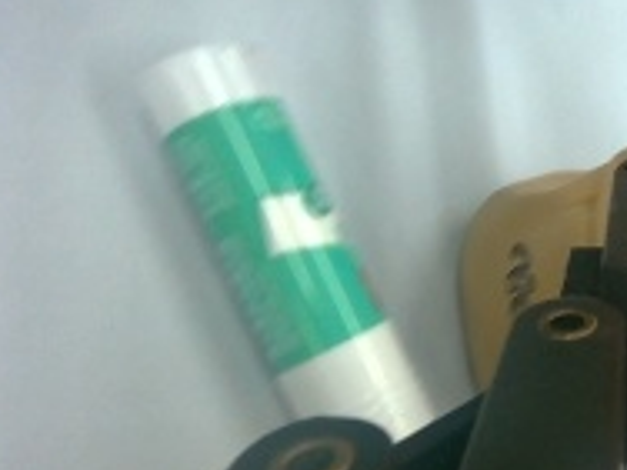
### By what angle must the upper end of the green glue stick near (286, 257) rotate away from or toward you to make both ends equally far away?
turn it toward me by 7°

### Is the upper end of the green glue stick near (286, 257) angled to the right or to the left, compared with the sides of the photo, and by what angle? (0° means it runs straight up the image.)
left by 27°

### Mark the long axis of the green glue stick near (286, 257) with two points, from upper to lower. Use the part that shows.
(183, 53) and (383, 450)

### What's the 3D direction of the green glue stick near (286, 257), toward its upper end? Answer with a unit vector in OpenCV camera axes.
[-0.42, -0.90, 0.12]

